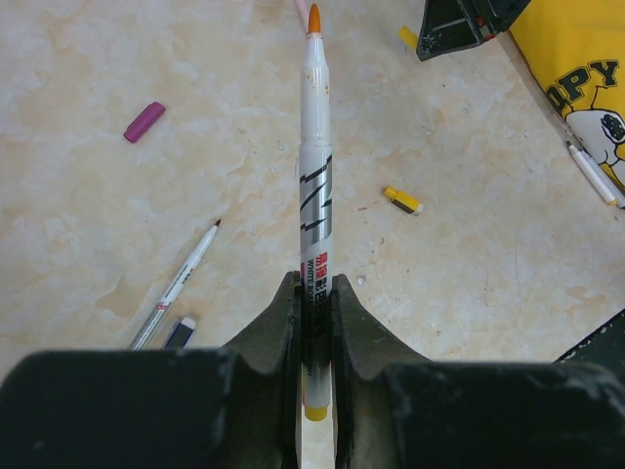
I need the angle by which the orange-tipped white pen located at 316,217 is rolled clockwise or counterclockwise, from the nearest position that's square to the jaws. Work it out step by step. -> Ends: upper 314,4; lower 318,420
Axis, lower to upper (right, down, forward): [-0.01, -0.96, -0.26]
Fingers: [0.02, -0.76, 0.65]
Result: 0°.
